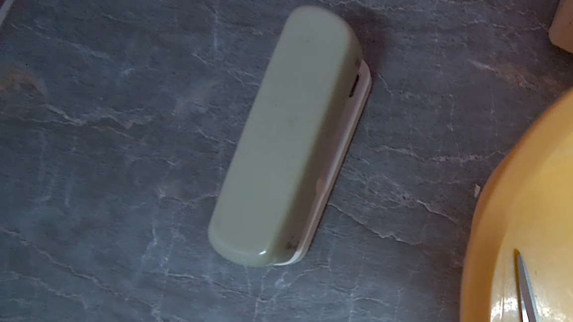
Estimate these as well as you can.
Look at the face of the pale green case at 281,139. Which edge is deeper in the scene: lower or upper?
the upper edge

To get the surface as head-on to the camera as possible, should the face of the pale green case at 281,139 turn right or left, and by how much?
turn it 23° right

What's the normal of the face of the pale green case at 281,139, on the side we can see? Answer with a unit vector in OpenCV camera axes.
(-0.38, -0.19, -0.91)

